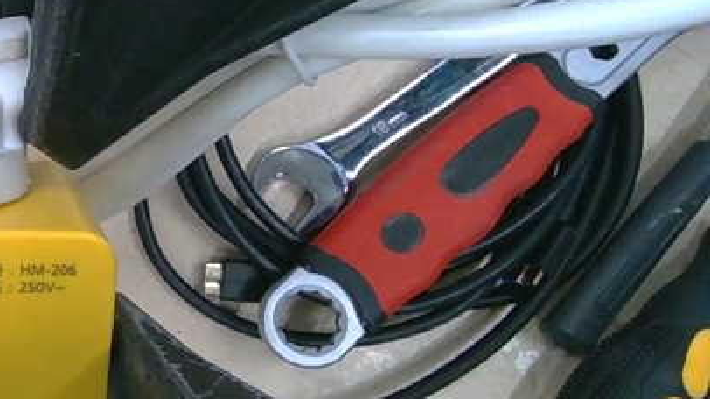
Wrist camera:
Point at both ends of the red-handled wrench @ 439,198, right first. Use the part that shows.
641,12 and 275,350

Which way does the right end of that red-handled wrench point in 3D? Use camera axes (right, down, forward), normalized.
(0.66, -0.68, 0.32)

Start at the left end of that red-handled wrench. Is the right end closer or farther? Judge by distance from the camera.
Farther.

